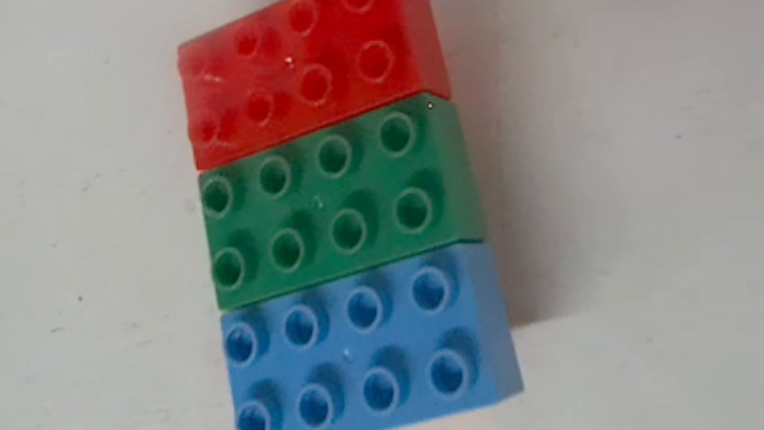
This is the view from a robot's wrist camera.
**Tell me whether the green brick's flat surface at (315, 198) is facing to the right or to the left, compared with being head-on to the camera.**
left

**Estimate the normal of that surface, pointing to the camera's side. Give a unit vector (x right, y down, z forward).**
[-0.41, -0.06, -0.91]

